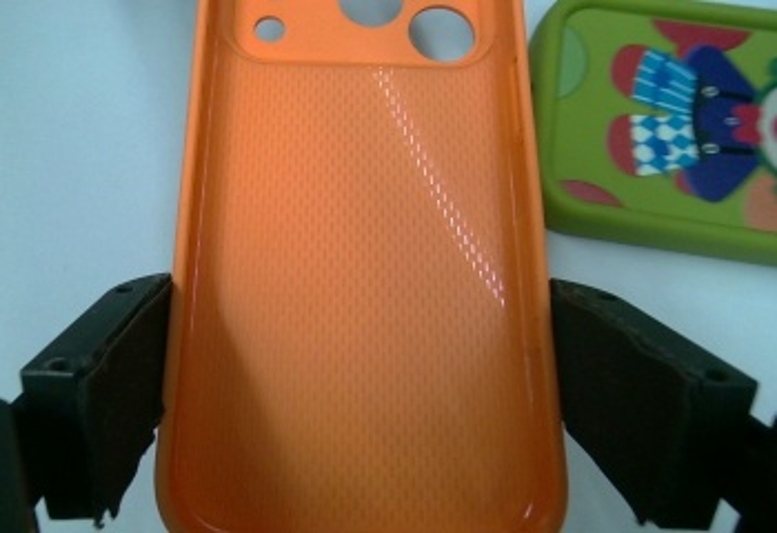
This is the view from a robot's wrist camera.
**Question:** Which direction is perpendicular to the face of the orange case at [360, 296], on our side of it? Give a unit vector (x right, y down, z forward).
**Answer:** x=0.17, y=-0.27, z=-0.95

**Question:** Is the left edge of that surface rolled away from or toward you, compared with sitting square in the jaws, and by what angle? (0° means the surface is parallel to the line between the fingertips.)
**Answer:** 1° toward

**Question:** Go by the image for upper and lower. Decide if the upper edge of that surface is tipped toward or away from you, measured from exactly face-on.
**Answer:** away

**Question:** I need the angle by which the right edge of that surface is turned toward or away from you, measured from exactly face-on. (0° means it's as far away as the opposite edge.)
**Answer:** 7° away

